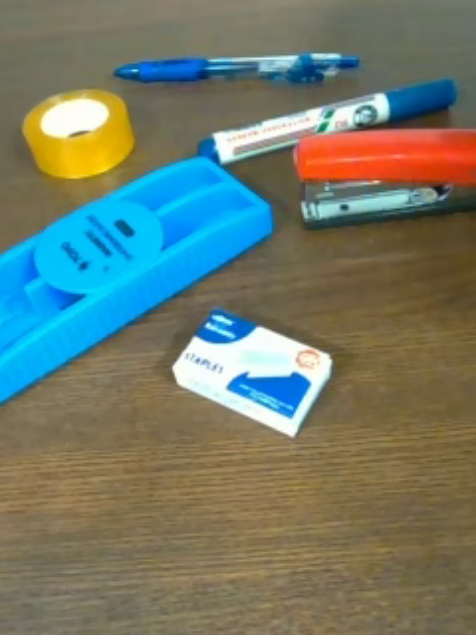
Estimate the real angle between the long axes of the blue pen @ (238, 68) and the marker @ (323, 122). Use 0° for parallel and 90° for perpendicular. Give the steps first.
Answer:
Ends: right (359, 66); left (115, 71)
Axis, left to right (right, down, forward): (0.99, 0.01, -0.13)
Other ends: right (455, 89); left (199, 153)
Other axis, left to right: (0.95, -0.28, 0.12)
Result: 22 degrees
